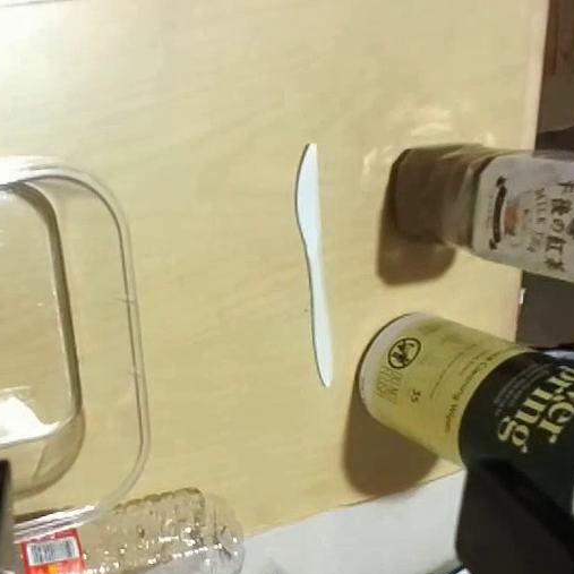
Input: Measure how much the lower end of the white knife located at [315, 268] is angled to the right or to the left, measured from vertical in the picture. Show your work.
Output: Ends: lower [327, 386]; upper [302, 145]
Result: 6 degrees right
